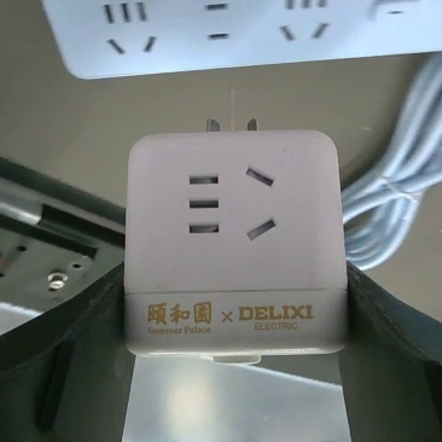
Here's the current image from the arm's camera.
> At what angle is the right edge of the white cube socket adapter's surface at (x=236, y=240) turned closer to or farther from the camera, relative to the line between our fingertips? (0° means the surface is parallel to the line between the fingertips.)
0°
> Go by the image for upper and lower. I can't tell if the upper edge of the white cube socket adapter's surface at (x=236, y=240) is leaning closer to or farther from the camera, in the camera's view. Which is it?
Farther
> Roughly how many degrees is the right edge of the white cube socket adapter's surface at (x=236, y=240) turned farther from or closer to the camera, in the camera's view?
1° closer
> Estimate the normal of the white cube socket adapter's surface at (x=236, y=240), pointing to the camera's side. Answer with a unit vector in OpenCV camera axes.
[-0.05, -0.22, -0.97]
